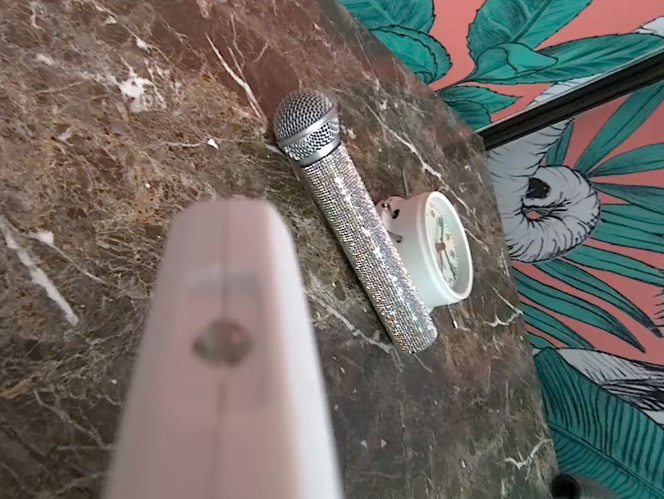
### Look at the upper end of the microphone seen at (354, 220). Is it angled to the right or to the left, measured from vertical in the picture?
To the left.

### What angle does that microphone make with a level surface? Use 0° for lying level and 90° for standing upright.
2 degrees.

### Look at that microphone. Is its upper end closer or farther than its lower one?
Closer.

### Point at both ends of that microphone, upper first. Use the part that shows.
(288, 95) and (423, 349)

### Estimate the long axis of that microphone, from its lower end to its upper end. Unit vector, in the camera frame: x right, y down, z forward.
(-0.47, -0.79, -0.39)

